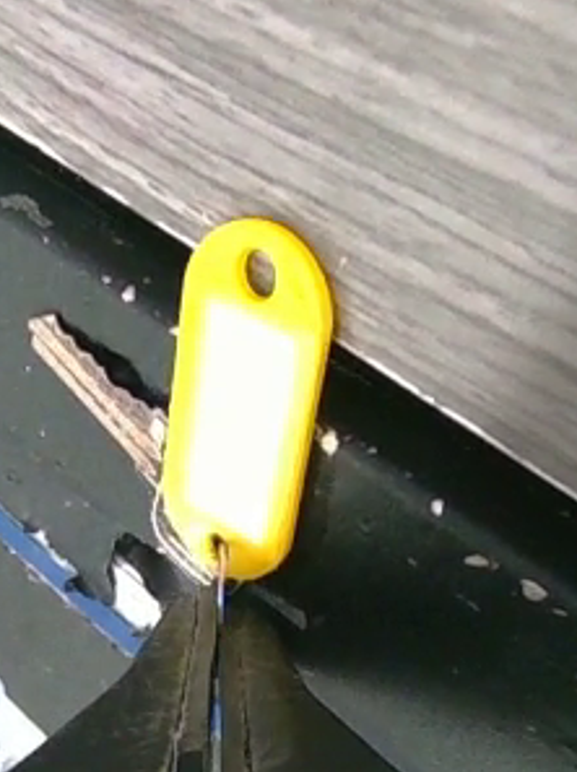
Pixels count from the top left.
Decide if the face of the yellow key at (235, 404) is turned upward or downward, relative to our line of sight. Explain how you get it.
Normal (right, down, forward): [-0.60, 0.29, -0.75]
Result: Down
